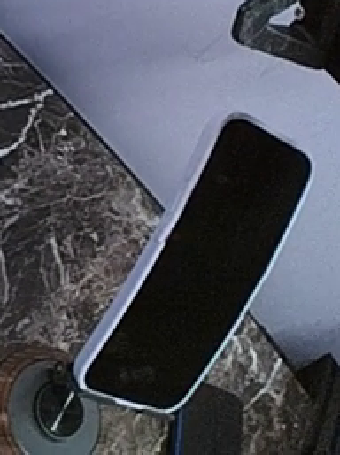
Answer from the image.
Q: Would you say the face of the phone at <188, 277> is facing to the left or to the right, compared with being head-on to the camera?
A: right
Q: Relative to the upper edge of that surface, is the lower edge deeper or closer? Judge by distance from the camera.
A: deeper
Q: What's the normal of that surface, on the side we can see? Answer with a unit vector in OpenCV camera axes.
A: (0.46, 0.34, -0.82)
